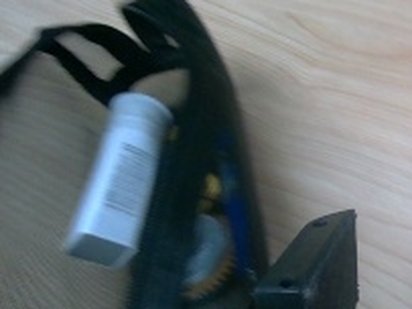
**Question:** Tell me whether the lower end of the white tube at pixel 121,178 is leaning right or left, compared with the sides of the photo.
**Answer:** Left

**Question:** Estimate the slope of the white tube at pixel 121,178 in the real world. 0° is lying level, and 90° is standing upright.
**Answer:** 6 degrees

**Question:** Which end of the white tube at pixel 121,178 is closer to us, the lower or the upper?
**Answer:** Lower

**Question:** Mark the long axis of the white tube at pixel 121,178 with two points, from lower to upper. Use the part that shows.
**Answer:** 94,263 and 148,96

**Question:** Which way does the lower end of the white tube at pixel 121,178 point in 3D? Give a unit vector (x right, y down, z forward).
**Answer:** [-0.14, 0.70, -0.70]

